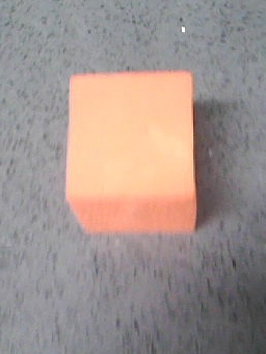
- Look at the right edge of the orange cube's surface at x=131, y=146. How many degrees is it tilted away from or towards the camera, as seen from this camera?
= 4 degrees towards the camera
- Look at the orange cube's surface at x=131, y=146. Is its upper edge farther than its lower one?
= Yes
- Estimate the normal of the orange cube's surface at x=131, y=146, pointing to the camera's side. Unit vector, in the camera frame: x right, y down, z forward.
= [-0.07, -0.37, -0.93]
